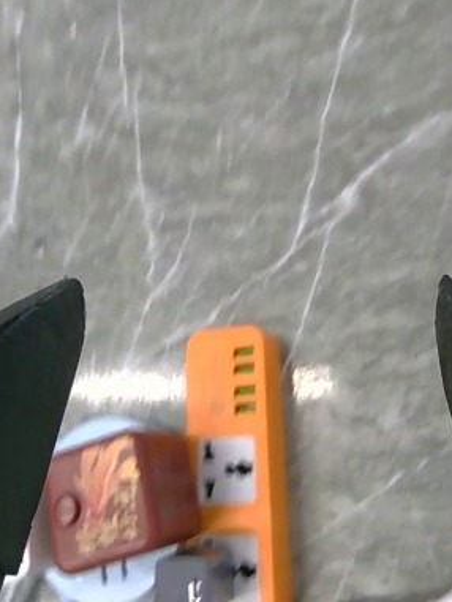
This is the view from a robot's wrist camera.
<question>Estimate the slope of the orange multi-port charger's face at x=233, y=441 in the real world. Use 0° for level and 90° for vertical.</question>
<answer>0 degrees</answer>
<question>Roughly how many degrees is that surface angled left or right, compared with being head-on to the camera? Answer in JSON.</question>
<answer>{"direction": "left", "degrees": 21}</answer>
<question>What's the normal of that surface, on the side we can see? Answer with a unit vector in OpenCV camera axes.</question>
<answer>[-0.36, -0.22, -0.91]</answer>
